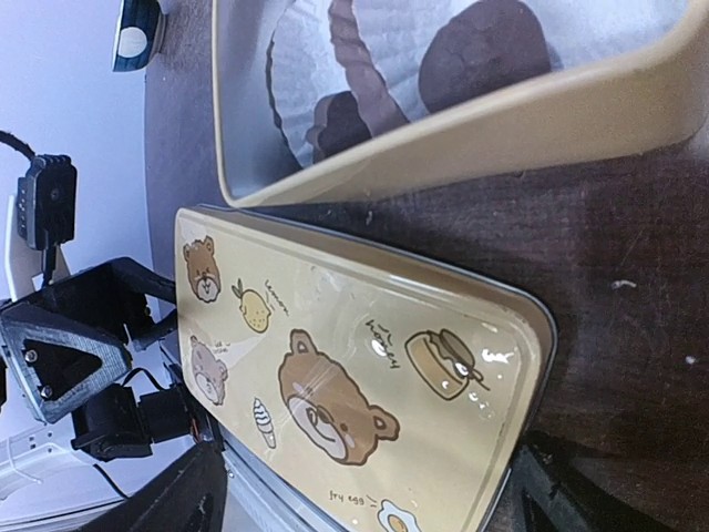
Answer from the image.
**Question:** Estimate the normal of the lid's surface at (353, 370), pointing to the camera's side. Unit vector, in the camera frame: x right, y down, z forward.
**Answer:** (-0.67, 0.16, -0.72)

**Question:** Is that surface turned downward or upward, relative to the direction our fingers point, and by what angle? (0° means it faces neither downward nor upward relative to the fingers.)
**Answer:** upward by 13 degrees

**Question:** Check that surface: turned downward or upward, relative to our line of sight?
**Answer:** downward

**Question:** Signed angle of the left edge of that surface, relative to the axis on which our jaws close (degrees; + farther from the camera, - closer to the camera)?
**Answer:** 41

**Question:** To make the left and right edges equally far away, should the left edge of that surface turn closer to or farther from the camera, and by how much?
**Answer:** turn it closer to the camera by 46 degrees

